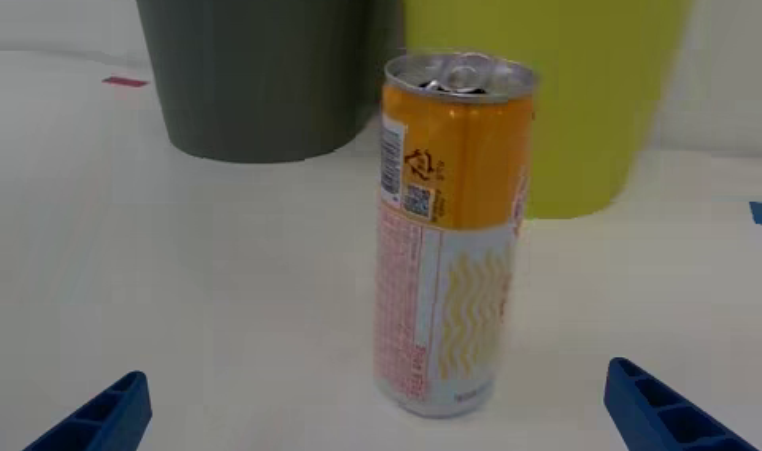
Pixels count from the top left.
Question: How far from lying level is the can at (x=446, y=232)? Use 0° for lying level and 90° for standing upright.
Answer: 88 degrees

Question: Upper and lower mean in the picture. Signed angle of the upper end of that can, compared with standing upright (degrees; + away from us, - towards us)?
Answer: 0

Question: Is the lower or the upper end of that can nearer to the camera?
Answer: upper

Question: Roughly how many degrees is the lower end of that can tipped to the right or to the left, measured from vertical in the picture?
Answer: 4 degrees left

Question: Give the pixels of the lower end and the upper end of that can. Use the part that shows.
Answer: (x=433, y=416) and (x=459, y=52)

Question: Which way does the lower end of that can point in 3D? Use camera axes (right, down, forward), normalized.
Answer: x=-0.01, y=0.87, z=0.49

